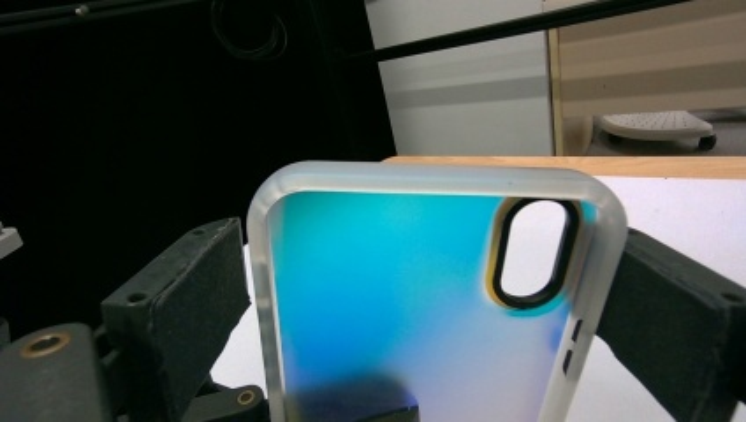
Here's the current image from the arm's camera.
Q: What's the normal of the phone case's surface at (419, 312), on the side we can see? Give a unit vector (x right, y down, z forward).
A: x=0.04, y=0.42, z=-0.90
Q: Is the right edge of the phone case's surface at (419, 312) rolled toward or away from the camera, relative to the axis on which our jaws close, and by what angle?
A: 2 degrees away
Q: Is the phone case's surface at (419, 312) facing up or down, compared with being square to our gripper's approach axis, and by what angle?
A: 8 degrees down
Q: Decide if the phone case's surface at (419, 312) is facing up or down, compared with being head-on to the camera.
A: Down
